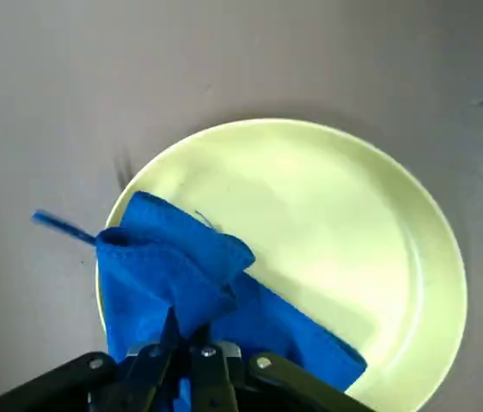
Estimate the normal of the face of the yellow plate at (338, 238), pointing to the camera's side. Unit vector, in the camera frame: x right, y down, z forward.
[-0.14, 0.20, -0.97]
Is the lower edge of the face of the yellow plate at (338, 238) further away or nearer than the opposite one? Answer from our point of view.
Further away
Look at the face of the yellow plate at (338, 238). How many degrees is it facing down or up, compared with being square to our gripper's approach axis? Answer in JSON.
{"direction": "down", "degrees": 6}
